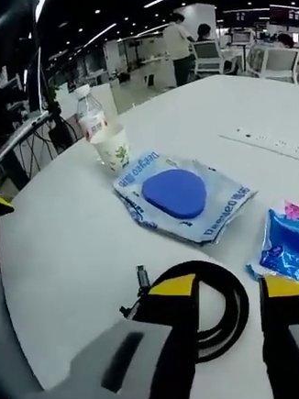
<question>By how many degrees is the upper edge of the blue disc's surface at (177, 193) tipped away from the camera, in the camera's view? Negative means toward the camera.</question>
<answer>45</answer>
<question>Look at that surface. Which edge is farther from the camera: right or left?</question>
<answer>The left edge.</answer>
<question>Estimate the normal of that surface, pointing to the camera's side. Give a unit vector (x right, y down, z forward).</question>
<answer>x=-0.35, y=-0.66, z=-0.66</answer>
